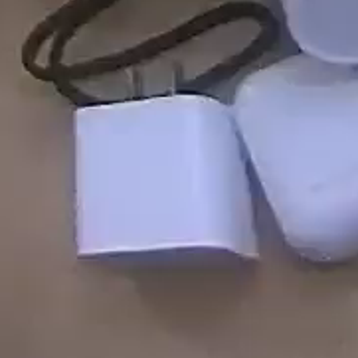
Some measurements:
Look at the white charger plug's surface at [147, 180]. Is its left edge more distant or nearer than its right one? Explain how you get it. Normal (right, down, forward): [-0.45, -0.21, -0.87]
Result: more distant
